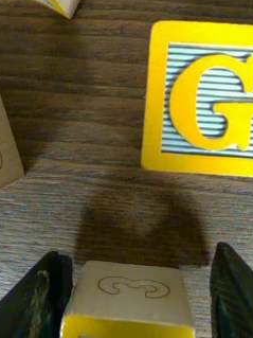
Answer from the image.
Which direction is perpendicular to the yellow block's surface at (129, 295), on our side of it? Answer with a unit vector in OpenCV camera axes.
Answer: (0.08, -0.97, -0.21)
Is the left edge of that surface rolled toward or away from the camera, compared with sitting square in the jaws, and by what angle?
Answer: Toward by 4 degrees
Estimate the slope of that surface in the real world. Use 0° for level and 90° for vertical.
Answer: 86 degrees
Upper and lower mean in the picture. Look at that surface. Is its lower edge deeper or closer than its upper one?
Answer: Closer
